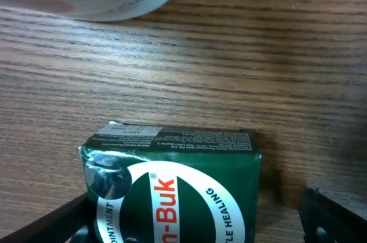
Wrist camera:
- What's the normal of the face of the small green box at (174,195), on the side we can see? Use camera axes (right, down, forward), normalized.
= [-0.16, 0.22, -0.96]
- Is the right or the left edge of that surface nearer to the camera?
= the right edge
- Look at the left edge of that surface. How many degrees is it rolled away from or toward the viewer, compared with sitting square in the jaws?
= 4° away from the viewer
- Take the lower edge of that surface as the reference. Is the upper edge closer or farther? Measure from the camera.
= closer
